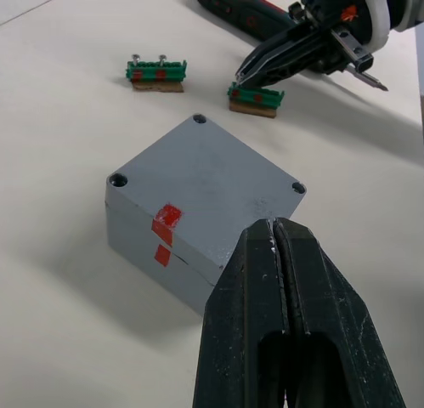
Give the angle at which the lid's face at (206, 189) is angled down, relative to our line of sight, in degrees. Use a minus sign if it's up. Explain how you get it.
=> Normal (right, down, forward): [0.25, -0.57, -0.78]
Result: -38
